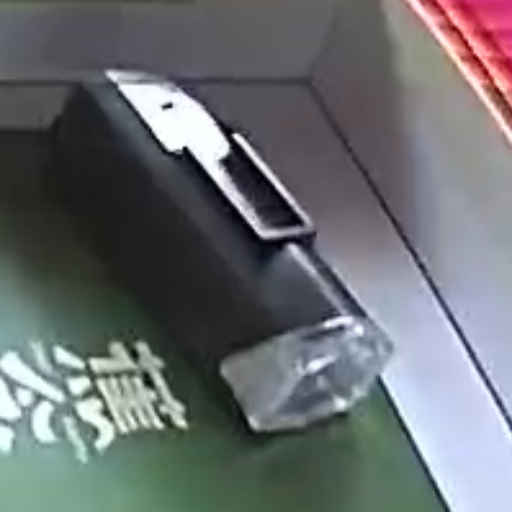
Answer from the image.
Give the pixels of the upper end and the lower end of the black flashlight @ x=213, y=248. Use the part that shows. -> x=78, y=83 and x=344, y=416
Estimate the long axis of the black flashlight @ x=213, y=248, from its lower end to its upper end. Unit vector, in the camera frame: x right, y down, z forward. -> (-0.59, -0.71, 0.39)
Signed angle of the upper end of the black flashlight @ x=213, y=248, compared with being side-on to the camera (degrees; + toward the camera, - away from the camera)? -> -25
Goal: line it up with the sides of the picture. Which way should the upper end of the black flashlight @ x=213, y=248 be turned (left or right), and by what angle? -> Turn it 39° right
